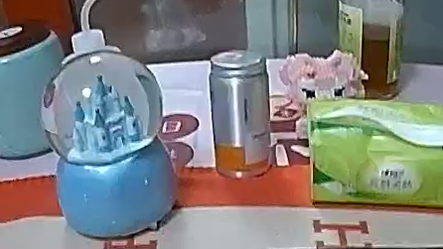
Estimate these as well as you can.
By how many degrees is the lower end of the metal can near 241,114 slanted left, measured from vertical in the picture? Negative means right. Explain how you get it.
Ends: lower 247,177; upper 235,51
Result: -6
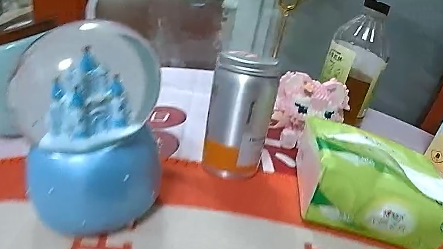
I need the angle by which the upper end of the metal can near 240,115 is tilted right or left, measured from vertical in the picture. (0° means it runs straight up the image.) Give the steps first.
Ends: upper 251,53; lower 228,178
Result: right by 10 degrees
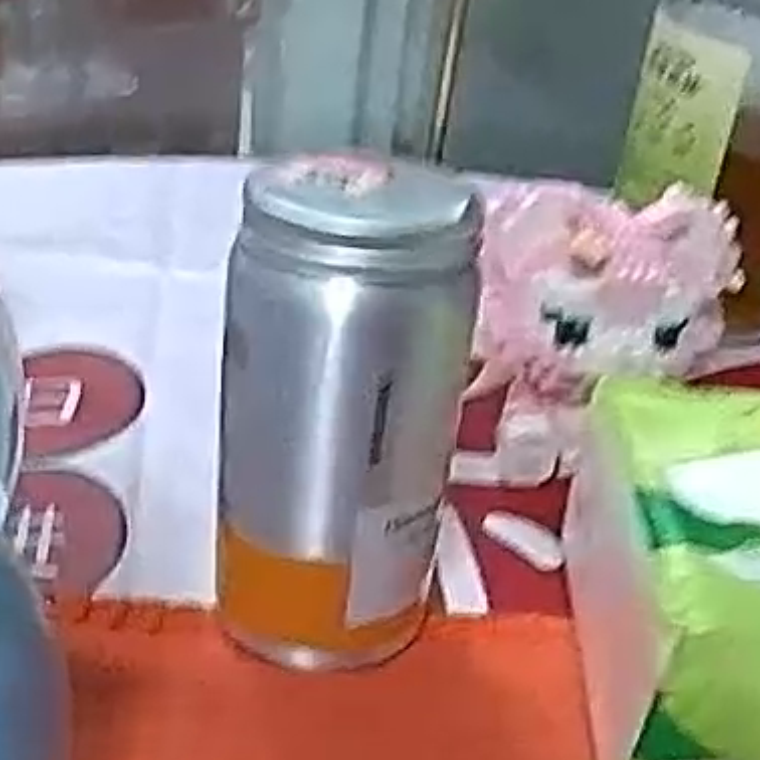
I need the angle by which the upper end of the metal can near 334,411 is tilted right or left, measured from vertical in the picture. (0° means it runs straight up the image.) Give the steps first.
Ends: upper 372,156; lower 301,669
Result: right by 8 degrees
